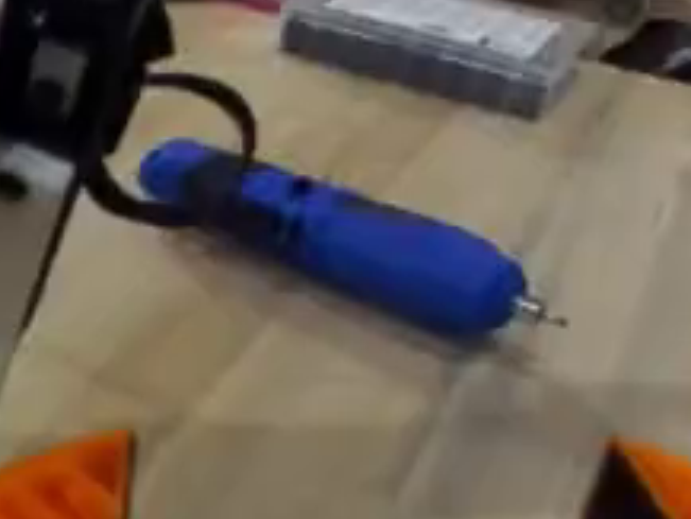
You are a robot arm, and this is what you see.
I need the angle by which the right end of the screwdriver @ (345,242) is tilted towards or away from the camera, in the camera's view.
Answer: 21° towards
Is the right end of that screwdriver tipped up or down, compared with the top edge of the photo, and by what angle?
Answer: 22° down
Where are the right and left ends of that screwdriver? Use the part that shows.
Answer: (562,329) and (142,161)
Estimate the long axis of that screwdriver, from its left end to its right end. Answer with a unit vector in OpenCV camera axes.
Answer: [0.86, 0.37, -0.34]
